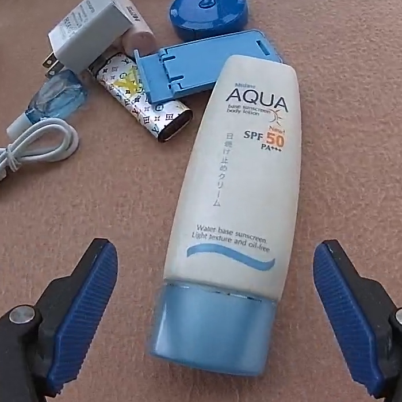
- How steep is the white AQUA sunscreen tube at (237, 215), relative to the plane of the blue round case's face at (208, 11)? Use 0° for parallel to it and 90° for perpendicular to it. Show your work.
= Ends: lower (208, 371); upper (262, 56)
Axis, upper to lower (right, down, forward): [-0.20, 0.92, -0.35]
Other normal: [-0.20, -0.29, -0.94]
Result: 6°
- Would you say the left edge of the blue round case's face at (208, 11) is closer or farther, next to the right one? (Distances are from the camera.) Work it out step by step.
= Normal (right, down, forward): [-0.20, -0.29, -0.94]
Result: farther
